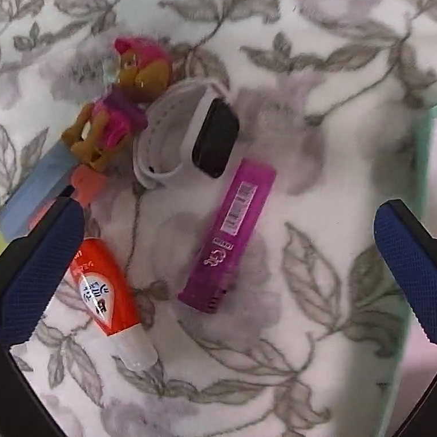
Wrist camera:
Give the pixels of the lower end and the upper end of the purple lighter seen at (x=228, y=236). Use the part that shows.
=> (x=195, y=309) and (x=259, y=161)
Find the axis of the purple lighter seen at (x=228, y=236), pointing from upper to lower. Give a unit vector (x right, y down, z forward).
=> [-0.39, 0.92, -0.01]
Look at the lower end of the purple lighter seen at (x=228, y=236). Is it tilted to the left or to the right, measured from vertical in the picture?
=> to the left
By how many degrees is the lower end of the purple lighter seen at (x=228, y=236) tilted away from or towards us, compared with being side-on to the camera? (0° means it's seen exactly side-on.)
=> 2 degrees away from us
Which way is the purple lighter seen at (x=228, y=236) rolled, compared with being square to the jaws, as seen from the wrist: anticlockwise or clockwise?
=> clockwise
